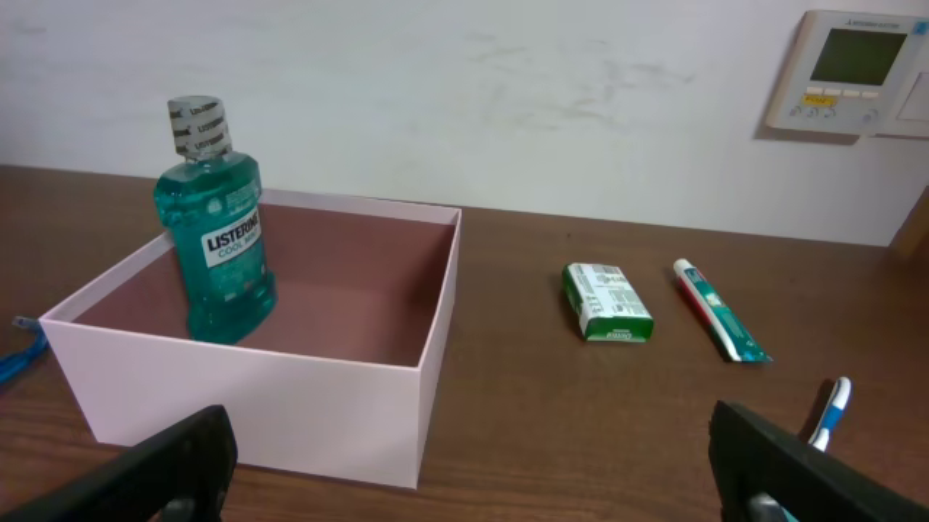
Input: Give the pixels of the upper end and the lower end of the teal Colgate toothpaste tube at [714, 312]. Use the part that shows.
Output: [676, 261] and [756, 367]
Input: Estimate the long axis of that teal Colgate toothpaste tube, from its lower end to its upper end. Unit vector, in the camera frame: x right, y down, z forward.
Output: x=-0.05, y=-0.56, z=0.83
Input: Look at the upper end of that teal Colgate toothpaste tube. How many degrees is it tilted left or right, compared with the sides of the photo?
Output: 37 degrees left
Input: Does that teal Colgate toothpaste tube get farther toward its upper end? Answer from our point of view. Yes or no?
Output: yes
